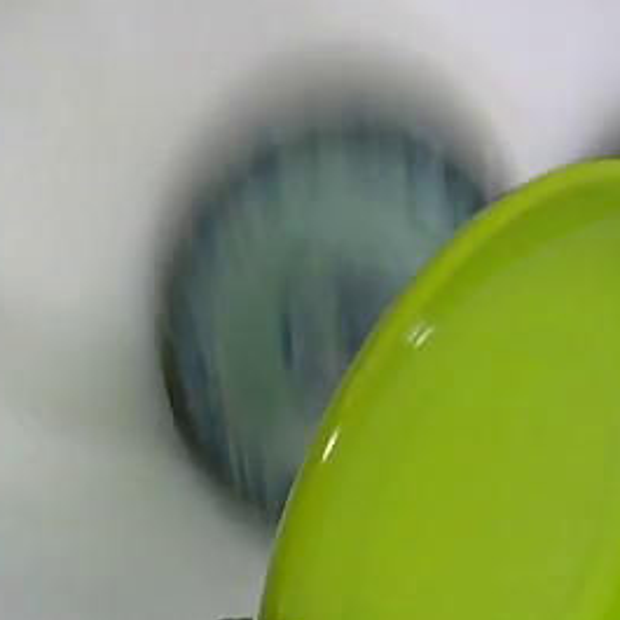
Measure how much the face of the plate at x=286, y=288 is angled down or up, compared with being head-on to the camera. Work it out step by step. Normal (right, down, forward): (0.54, -0.06, -0.84)
Result: 5° up.
